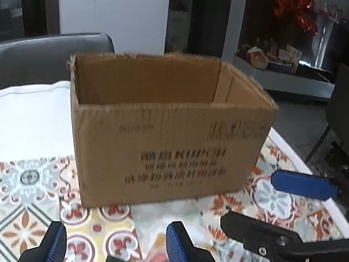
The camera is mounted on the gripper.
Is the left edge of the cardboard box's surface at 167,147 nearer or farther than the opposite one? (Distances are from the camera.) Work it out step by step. Normal (right, down, forward): x=0.30, y=0.61, z=-0.74
Result: nearer
